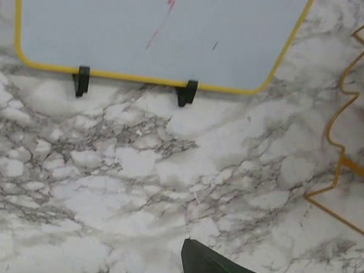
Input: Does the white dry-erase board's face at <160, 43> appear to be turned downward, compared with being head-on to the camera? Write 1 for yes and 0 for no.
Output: 1
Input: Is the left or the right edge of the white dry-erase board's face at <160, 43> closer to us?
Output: Left.
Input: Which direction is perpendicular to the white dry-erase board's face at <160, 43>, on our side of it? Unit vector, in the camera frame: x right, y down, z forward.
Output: (0.35, 0.53, -0.77)
